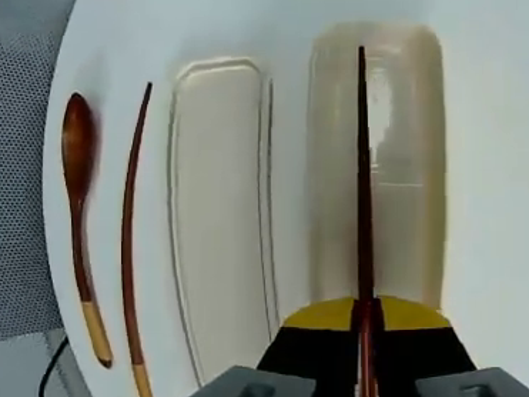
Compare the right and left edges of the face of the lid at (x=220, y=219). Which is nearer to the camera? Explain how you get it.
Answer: Normal (right, down, forward): [-0.31, 0.04, -0.95]
Result: right
